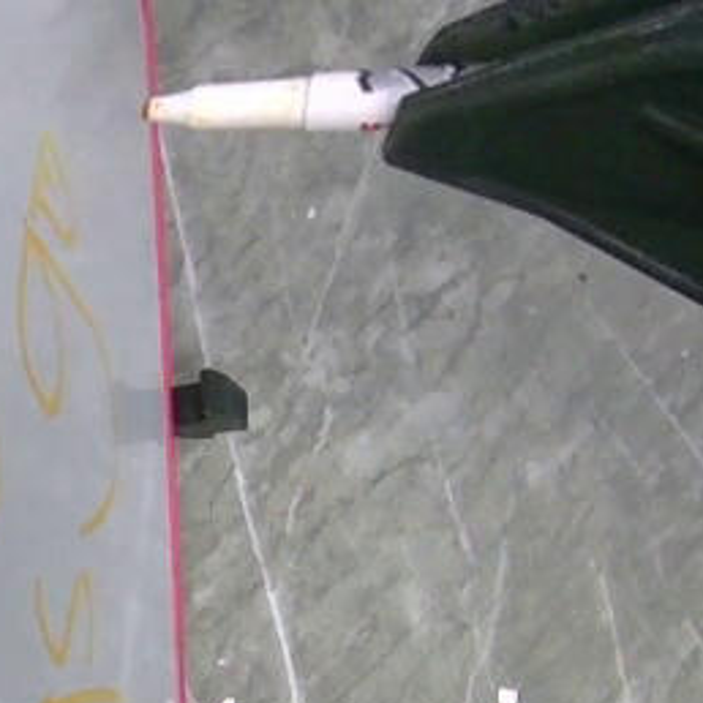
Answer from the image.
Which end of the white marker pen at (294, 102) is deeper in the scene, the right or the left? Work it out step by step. Ends: left (145, 114); right (456, 90)
Axis, right to left (right, down, forward): (-0.97, -0.10, 0.24)
Result: the left end
